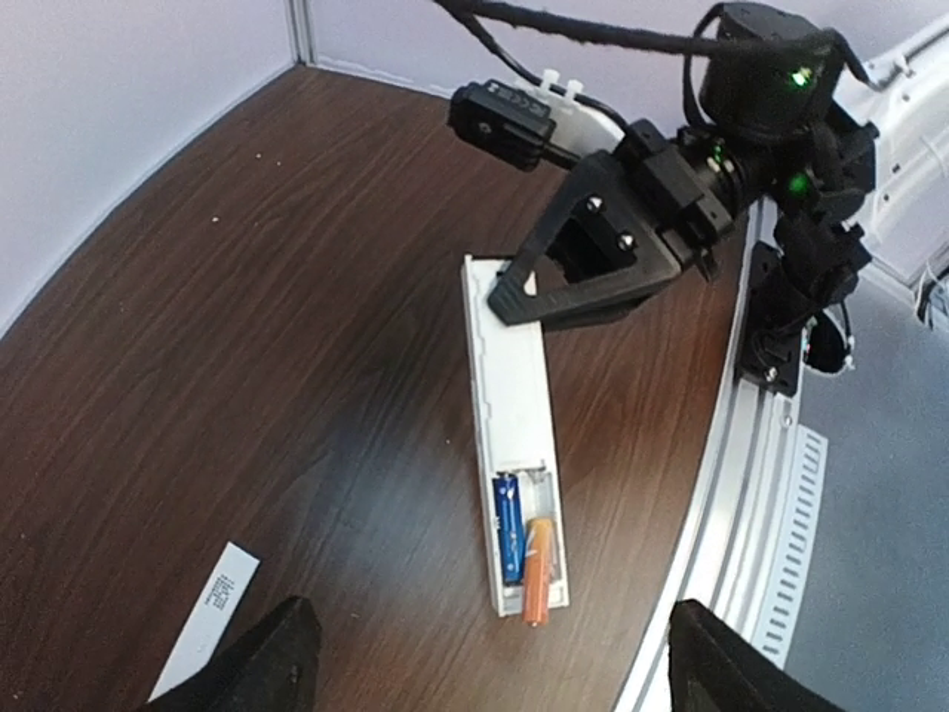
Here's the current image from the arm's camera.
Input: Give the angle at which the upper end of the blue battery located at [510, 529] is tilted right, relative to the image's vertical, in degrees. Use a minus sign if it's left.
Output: -5
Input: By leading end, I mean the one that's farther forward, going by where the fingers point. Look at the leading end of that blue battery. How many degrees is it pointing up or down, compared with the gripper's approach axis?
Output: up by 54 deg
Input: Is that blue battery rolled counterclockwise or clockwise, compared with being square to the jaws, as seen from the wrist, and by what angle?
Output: counterclockwise by 6 deg
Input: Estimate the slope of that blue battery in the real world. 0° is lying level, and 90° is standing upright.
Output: 17 deg
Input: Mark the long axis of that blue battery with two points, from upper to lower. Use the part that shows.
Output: [505, 475] and [515, 583]
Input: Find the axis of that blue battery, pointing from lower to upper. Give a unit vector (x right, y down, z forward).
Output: (-0.08, -0.97, 0.23)
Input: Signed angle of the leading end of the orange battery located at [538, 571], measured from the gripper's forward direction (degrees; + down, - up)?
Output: -35
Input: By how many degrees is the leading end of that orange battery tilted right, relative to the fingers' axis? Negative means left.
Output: 7
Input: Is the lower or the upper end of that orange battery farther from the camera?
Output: upper
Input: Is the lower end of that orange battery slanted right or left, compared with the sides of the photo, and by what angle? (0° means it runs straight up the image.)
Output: left by 5 deg
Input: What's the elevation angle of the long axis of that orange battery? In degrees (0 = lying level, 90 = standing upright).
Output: 2 deg
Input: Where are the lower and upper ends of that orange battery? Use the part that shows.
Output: [533, 625] and [542, 518]
